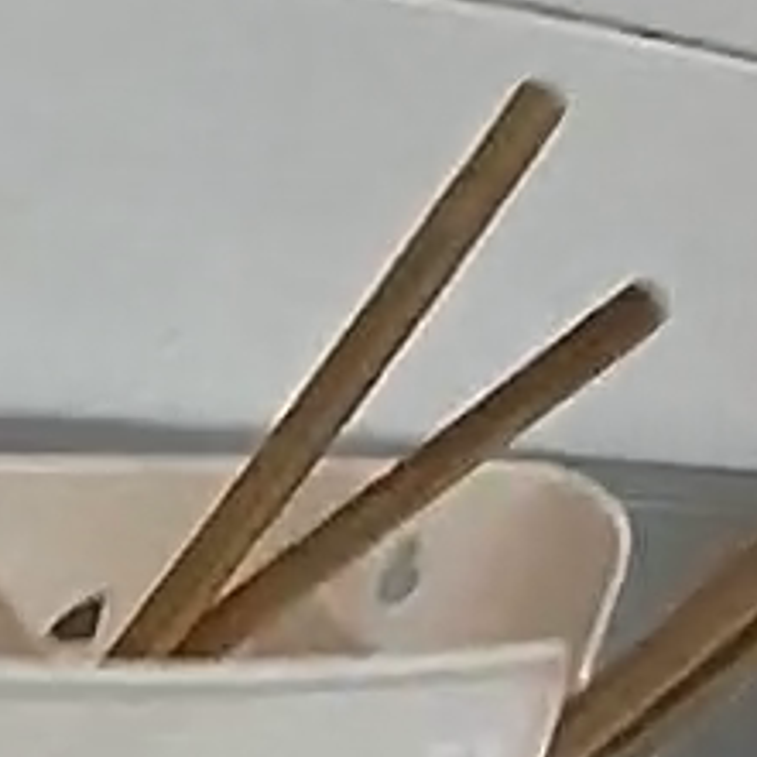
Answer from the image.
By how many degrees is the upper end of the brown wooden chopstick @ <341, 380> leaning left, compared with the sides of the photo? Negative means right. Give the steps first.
Ends: upper <552, 86>; lower <123, 671>
Result: -36
